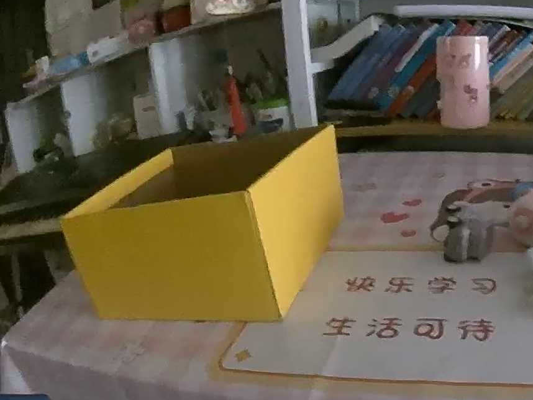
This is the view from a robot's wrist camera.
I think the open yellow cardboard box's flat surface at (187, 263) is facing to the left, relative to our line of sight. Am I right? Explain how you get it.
Normal (right, down, forward): x=-0.39, y=0.39, z=-0.83
Result: yes

